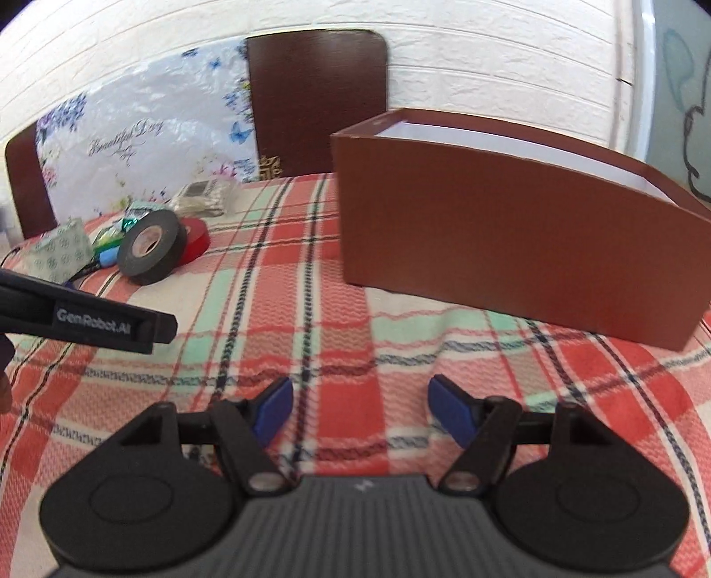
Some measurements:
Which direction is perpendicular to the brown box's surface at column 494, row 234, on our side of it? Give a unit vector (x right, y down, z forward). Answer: (-0.35, 0.61, -0.71)
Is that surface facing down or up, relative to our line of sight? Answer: Down
